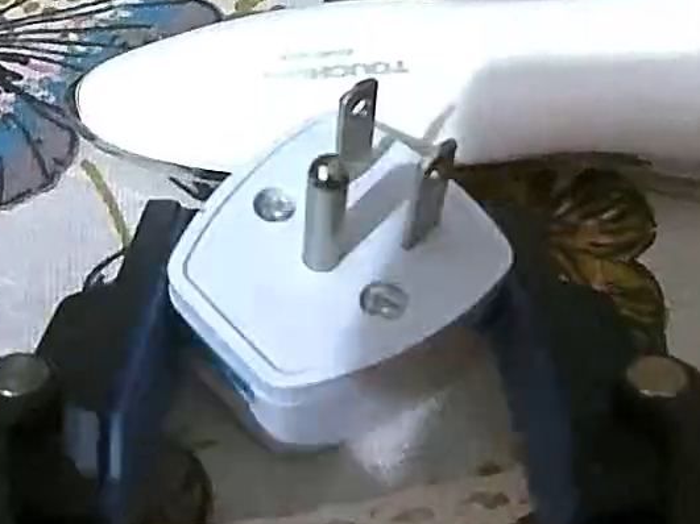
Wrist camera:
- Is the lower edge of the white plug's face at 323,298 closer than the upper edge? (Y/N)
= Y
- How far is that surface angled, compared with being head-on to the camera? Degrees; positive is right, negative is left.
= 0
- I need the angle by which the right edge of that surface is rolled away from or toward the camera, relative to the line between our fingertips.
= 0°.
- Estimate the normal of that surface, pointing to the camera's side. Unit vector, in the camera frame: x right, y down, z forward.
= x=0.02, y=-0.60, z=-0.80
